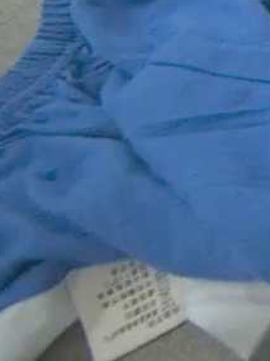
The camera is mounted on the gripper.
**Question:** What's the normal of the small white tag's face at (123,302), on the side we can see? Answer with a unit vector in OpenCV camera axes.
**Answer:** (-0.53, -0.46, -0.71)

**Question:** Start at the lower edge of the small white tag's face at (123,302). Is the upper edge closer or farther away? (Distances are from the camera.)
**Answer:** Farther away

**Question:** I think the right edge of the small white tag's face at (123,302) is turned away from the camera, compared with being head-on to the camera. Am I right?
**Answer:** No

